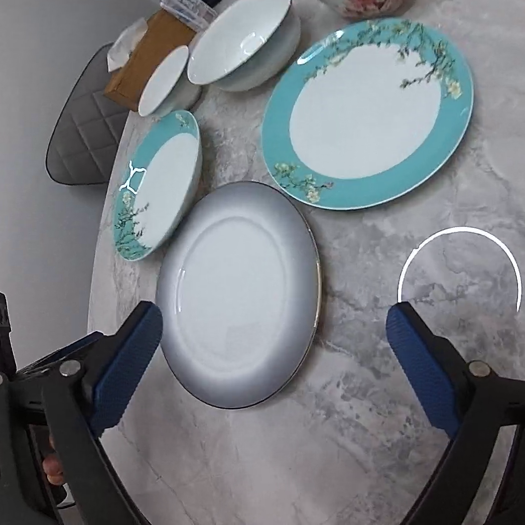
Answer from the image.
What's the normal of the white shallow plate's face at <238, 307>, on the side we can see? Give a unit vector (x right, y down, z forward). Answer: [-0.65, -0.17, -0.74]
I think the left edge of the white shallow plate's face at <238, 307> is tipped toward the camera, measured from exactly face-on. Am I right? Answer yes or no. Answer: no
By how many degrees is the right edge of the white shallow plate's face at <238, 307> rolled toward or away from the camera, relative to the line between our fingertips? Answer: 39° toward
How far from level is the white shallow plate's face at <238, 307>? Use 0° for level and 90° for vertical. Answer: 1°
